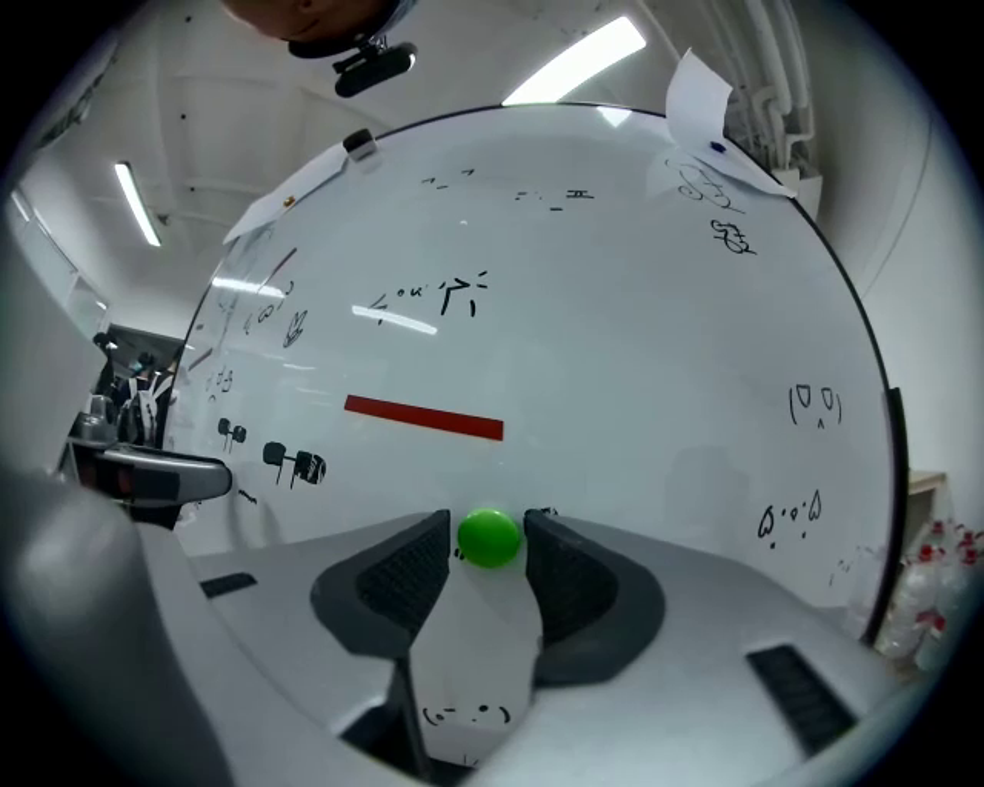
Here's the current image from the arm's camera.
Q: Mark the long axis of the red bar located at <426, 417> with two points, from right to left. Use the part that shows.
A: <504, 431> and <346, 401>
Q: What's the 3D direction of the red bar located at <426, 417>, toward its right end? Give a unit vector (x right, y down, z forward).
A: (0.97, 0.13, -0.20)
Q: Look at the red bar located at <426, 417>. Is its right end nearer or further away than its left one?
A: Nearer
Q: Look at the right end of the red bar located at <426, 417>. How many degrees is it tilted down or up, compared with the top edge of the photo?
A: 10° down
